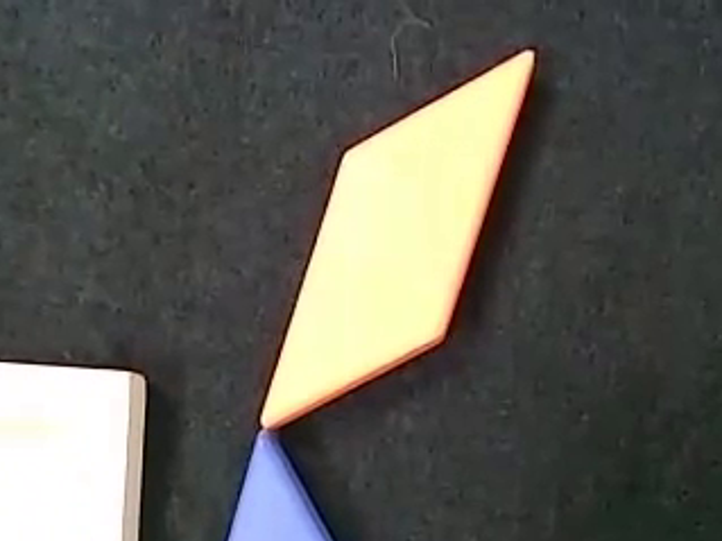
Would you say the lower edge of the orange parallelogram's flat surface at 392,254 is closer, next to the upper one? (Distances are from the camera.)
yes

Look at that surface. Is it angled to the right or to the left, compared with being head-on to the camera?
left

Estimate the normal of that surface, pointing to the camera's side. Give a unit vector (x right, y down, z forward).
x=-0.23, y=-0.23, z=-0.95

